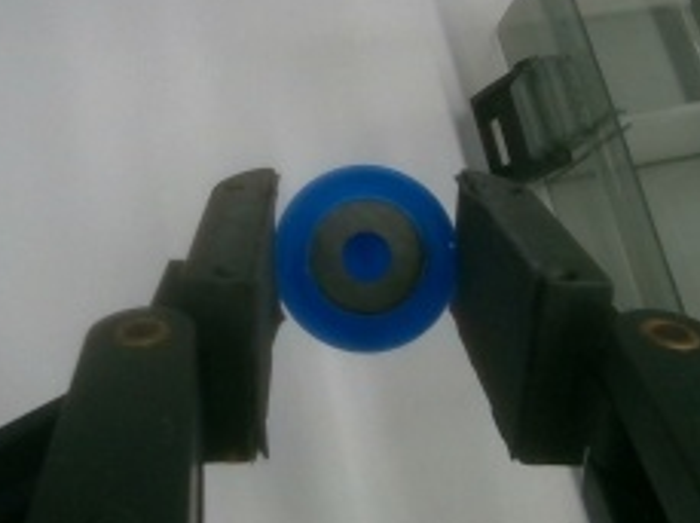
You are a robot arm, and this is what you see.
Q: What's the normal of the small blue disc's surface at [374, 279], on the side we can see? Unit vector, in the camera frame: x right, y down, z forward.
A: (-0.01, 0.16, -0.99)
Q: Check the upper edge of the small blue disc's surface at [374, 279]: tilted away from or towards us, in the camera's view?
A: towards
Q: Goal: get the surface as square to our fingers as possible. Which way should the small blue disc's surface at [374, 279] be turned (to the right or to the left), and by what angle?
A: turn it 5 deg right
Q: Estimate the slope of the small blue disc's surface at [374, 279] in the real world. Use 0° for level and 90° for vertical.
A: 23 deg
